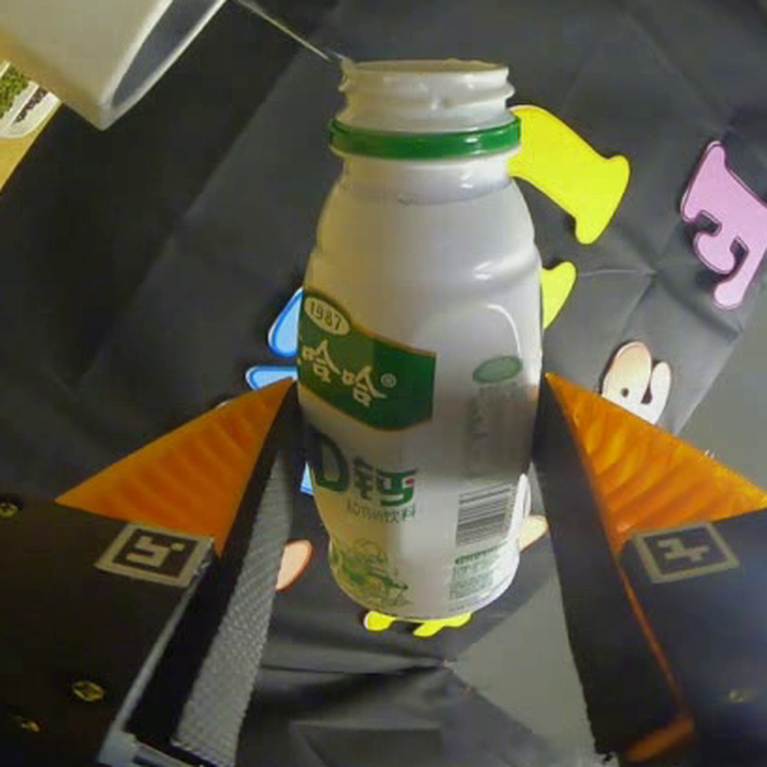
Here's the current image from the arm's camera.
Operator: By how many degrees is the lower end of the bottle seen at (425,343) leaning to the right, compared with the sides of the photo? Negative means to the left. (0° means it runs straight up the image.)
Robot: -2
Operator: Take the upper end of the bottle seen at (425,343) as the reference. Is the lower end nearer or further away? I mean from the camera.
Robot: further away
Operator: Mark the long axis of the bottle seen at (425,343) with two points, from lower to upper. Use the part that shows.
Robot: (417,619) and (432,60)
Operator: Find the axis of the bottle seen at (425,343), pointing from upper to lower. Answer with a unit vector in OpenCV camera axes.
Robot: (0.00, 0.88, 0.48)
